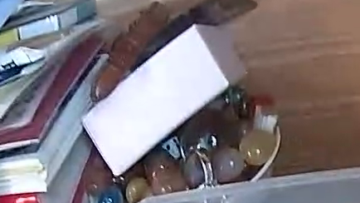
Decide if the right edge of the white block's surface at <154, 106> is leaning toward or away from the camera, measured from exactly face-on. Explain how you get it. Normal (right, down, forward): (-0.18, 0.20, -0.96)
Result: toward
